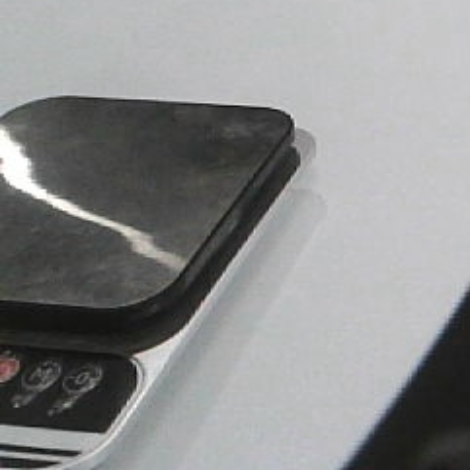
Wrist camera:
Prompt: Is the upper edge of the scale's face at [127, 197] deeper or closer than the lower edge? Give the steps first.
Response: Normal (right, down, forward): [-0.16, -0.81, -0.57]
Result: Deeper

